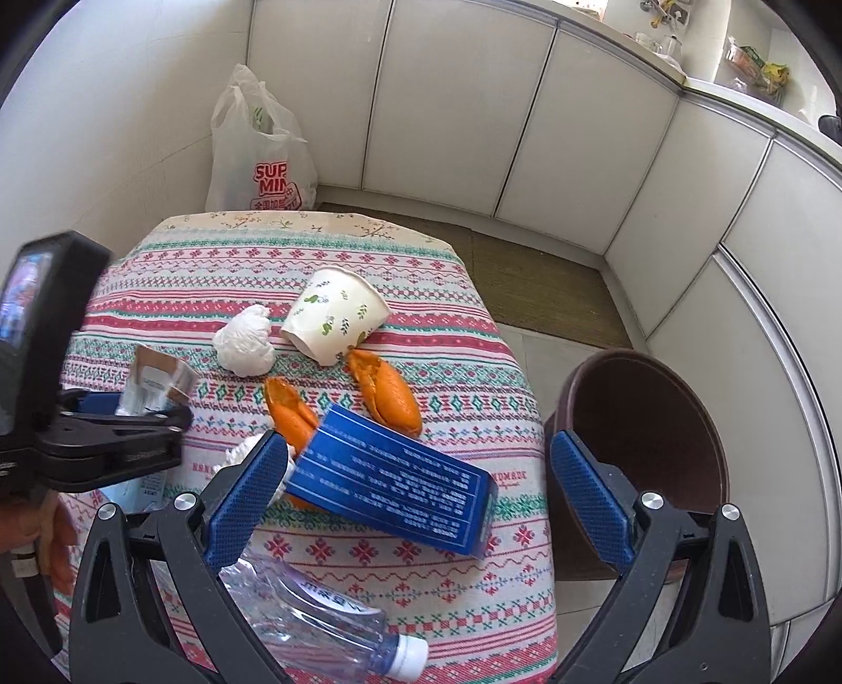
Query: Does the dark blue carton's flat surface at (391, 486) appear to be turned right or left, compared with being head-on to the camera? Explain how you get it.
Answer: Normal (right, down, forward): [0.48, -0.48, -0.73]
Result: Right
